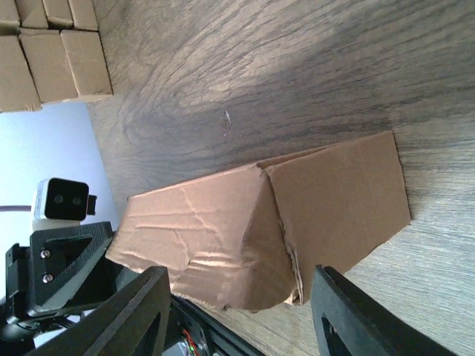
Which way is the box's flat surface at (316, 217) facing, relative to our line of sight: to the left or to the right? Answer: To the right
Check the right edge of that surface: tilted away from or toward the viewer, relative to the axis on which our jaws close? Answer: Away from the viewer
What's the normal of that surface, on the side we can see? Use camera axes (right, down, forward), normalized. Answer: (0.56, -0.10, -0.82)
